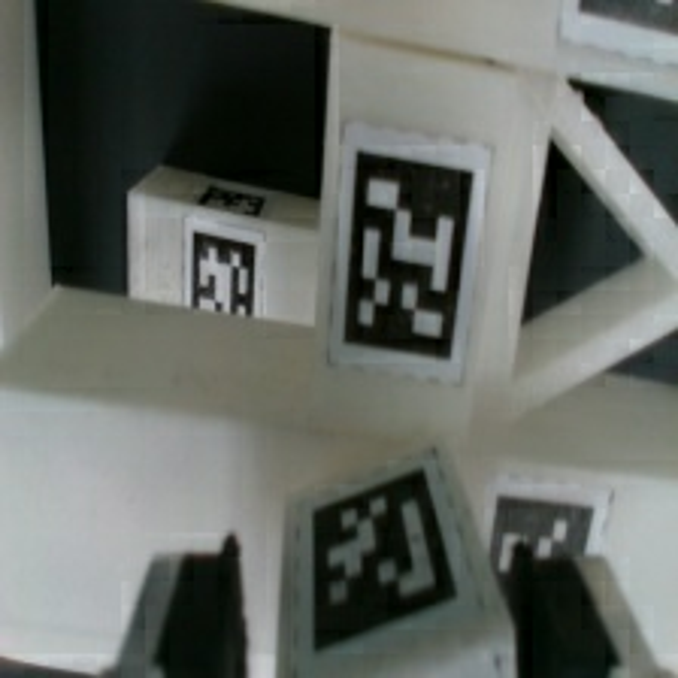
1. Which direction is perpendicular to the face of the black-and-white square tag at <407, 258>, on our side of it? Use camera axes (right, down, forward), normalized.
x=0.02, y=0.38, z=-0.92
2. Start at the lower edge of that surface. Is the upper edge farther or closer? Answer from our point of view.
Closer.
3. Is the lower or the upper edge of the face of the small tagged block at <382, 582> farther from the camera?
The upper edge.
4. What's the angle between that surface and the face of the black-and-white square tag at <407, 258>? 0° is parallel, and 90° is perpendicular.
90°.
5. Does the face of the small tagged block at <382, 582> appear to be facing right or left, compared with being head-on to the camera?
Left.
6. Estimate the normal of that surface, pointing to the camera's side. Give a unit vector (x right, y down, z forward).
x=-0.18, y=-0.91, z=-0.38
